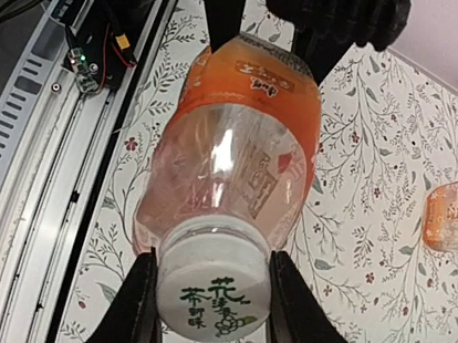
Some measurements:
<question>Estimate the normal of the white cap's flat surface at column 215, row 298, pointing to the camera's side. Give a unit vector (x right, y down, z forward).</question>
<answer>x=0.06, y=0.37, z=-0.93</answer>
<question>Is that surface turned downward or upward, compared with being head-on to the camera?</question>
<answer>Downward.</answer>
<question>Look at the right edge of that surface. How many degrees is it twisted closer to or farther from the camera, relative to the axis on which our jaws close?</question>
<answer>Farther from the camera by 1°.</answer>
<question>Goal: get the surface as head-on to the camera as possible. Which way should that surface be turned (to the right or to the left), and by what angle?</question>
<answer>Turn it to the left by 2°.</answer>
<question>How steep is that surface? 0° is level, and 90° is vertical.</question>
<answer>37°.</answer>
